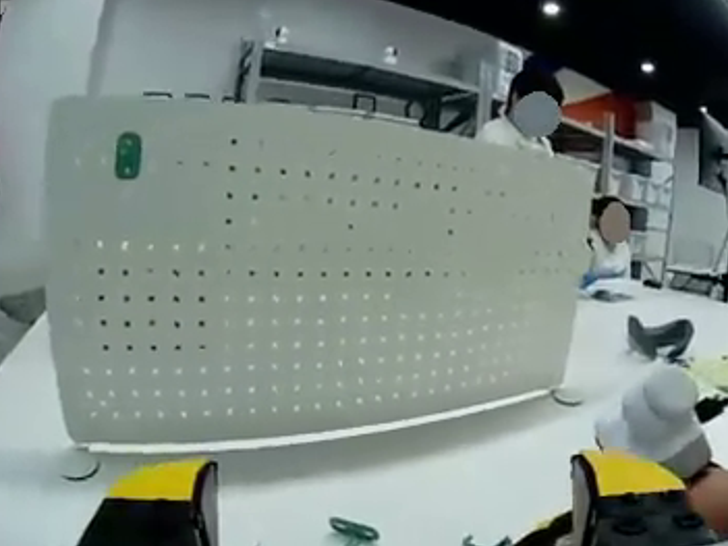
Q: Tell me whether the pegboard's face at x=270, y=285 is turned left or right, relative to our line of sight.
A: right
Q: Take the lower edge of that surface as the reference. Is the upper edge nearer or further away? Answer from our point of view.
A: nearer
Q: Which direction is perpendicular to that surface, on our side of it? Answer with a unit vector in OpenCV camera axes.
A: x=0.39, y=0.20, z=-0.90
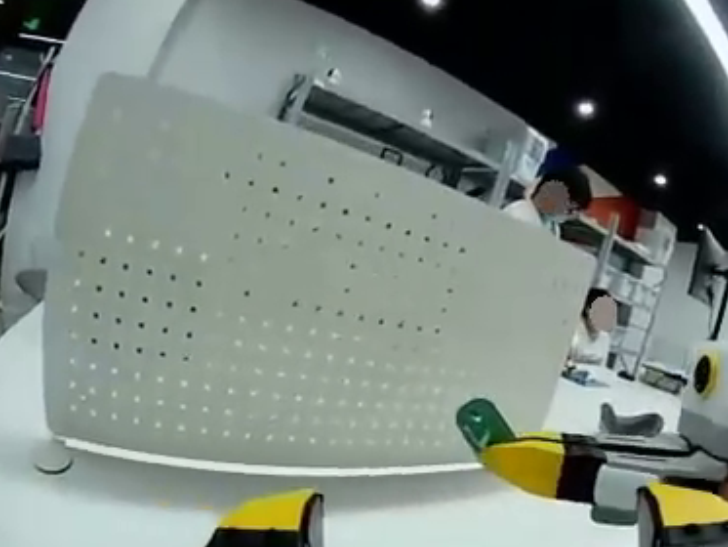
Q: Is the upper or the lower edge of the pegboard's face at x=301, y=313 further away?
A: lower
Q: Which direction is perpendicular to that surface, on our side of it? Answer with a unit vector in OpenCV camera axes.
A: x=0.36, y=0.18, z=-0.91
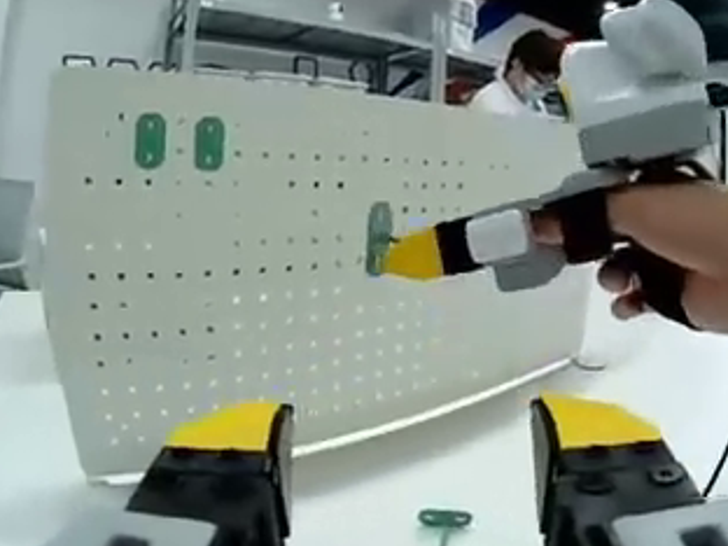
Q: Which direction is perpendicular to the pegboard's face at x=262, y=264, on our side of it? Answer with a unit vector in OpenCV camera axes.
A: x=0.52, y=0.20, z=-0.83
